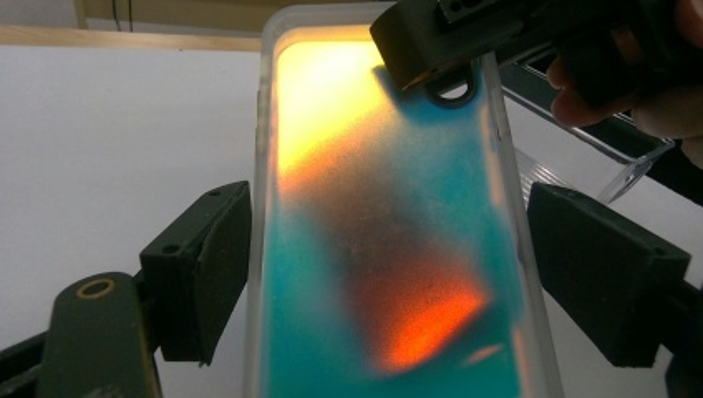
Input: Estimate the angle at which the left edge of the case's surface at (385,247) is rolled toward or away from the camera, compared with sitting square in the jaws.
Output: 2° away
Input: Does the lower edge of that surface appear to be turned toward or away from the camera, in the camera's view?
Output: toward
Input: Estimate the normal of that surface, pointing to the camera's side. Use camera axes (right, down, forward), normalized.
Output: x=-0.04, y=-0.33, z=-0.94
